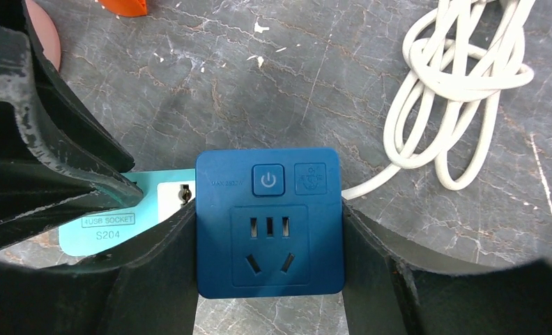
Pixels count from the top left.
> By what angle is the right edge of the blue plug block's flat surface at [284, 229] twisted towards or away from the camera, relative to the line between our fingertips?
0 degrees.
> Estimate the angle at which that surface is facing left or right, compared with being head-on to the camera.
Right by 2 degrees.
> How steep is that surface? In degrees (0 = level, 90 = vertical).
1 degree.
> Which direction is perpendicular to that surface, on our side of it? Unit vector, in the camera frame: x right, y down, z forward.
(0.01, -0.09, -1.00)
